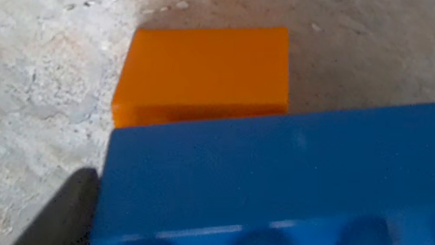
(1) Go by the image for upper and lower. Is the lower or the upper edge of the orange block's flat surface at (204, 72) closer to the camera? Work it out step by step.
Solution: Normal (right, down, forward): [-0.05, -0.74, -0.67]
Result: Lower.
